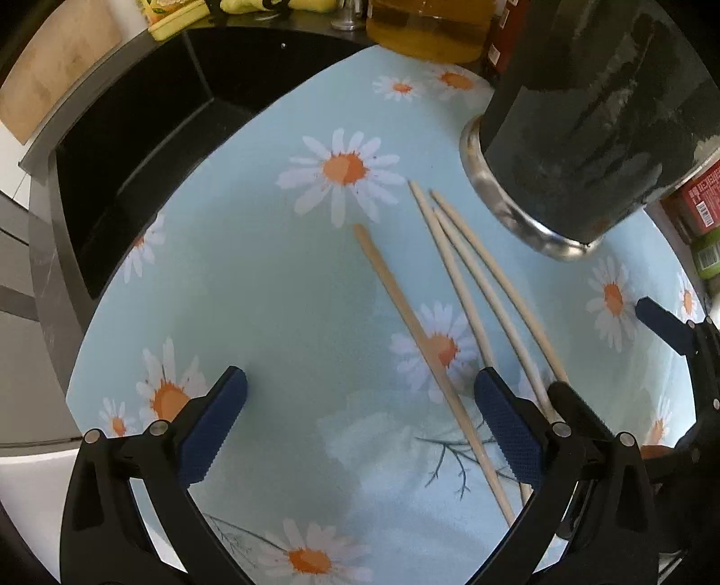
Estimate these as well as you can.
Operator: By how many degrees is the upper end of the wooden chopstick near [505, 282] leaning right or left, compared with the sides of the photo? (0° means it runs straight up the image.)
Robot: Left by 35°.
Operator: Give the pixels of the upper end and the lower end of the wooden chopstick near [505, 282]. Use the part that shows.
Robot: [431, 189] and [566, 384]
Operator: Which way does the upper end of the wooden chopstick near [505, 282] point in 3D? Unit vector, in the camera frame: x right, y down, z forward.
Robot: (-0.56, -0.80, 0.20)
